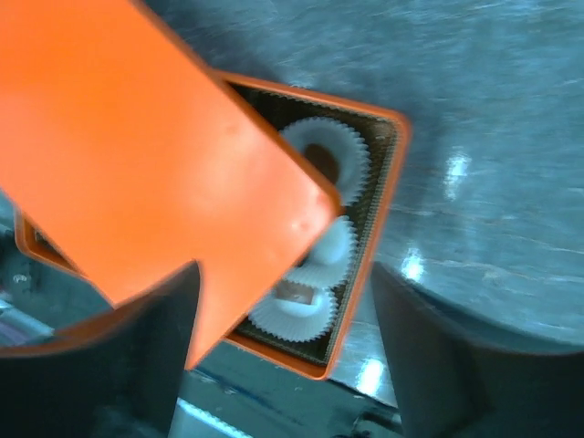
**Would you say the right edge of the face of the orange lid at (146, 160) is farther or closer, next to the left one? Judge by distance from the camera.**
closer

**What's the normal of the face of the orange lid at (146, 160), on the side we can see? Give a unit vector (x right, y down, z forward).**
(-0.34, 0.23, -0.91)

